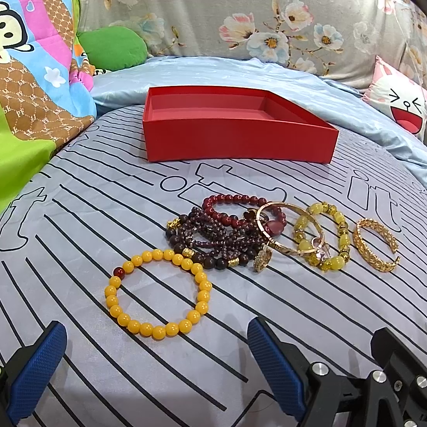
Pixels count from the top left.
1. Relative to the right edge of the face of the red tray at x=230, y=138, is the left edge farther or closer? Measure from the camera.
closer
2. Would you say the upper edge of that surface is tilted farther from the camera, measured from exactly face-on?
no
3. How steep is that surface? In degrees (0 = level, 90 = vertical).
89°
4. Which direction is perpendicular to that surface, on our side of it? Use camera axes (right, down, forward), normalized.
[0.15, 0.65, -0.74]
